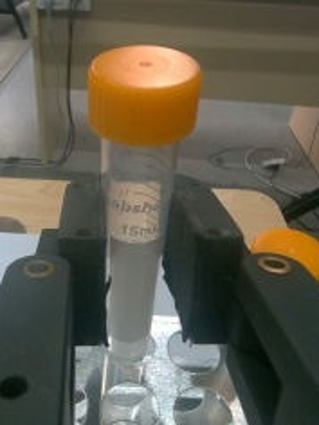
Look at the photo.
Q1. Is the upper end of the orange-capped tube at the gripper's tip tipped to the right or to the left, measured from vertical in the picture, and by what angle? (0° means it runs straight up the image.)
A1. To the right by 4 degrees.

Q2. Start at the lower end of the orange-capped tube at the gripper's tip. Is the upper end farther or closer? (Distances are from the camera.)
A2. Closer.

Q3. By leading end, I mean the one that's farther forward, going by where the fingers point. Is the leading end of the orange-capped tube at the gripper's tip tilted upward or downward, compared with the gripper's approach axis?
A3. Downward.

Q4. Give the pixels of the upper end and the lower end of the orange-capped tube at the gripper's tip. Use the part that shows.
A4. (146, 46) and (126, 361)

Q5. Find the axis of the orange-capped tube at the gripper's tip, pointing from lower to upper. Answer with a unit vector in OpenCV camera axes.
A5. [0.09, -0.69, -0.71]

